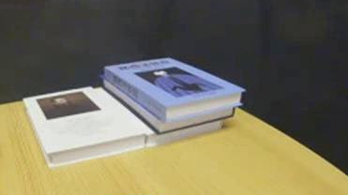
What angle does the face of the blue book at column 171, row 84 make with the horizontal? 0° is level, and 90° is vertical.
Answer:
0 deg
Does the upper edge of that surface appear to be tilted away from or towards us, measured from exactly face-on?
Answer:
away from us
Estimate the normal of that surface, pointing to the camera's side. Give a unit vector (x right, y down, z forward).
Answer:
[0.04, -0.92, -0.38]
